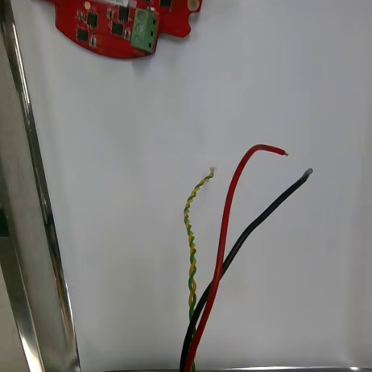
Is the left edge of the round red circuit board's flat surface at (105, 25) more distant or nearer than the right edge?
more distant
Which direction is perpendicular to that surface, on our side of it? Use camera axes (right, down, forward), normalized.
x=-0.11, y=0.25, z=-0.96
